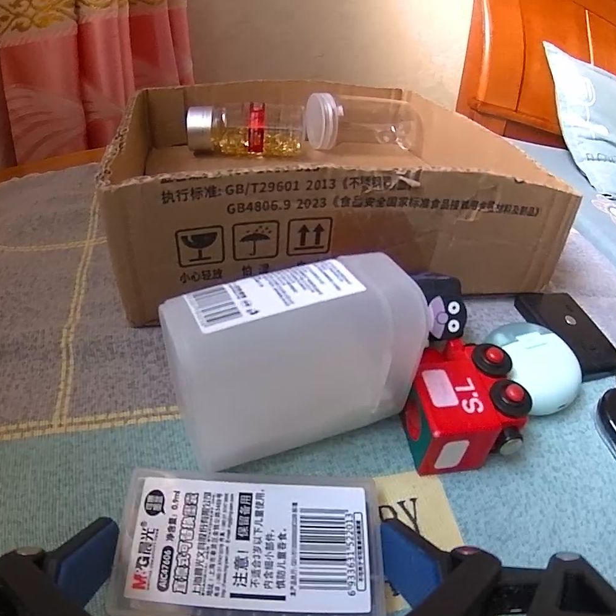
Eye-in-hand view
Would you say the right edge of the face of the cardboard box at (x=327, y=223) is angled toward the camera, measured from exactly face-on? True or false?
False

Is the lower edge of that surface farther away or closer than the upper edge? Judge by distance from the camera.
Farther away

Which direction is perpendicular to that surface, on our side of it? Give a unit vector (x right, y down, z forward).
(0.26, 0.61, -0.75)

